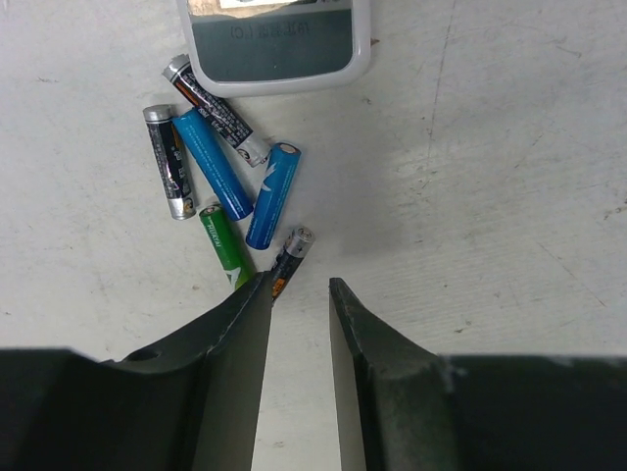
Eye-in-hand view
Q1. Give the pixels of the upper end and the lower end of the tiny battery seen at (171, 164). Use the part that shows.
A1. (154, 105) and (186, 219)

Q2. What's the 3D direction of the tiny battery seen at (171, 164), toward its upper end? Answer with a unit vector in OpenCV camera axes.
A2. (-0.08, -0.85, -0.52)

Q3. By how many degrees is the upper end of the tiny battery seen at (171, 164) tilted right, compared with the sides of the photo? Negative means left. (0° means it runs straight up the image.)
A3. -16

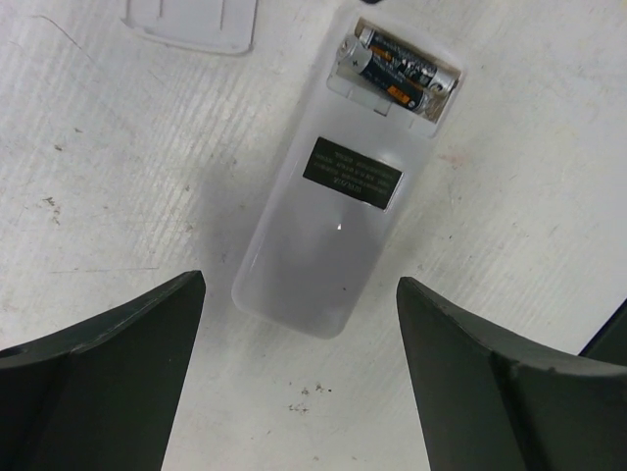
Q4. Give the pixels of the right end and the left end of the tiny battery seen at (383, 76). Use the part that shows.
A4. (424, 107) and (341, 44)

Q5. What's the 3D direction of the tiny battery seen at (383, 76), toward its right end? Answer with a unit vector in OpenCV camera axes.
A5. (0.84, 0.48, 0.26)

